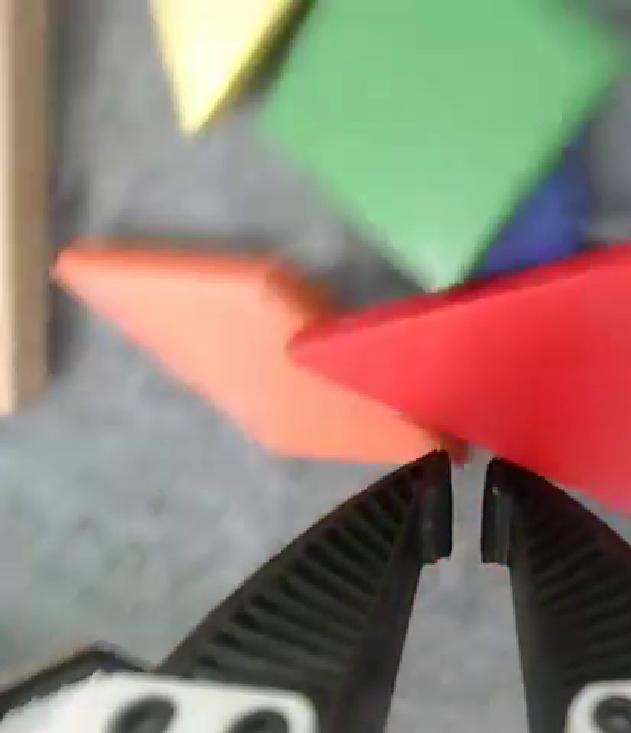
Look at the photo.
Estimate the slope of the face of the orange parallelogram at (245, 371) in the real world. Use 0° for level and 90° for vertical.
1 degree
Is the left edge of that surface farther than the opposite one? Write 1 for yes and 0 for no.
1
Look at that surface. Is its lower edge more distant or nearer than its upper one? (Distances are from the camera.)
more distant
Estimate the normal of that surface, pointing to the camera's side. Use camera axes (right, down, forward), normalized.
[-0.33, 0.53, -0.78]
